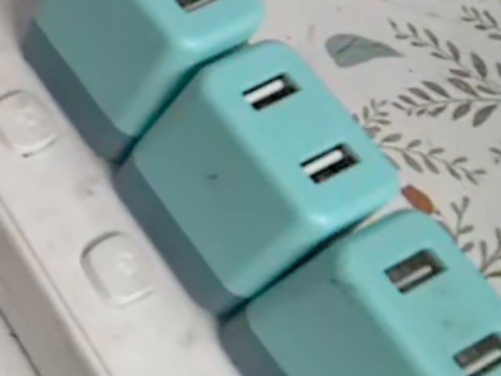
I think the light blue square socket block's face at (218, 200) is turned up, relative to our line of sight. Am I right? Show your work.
Normal (right, down, forward): [-0.65, 0.35, -0.67]
Result: no
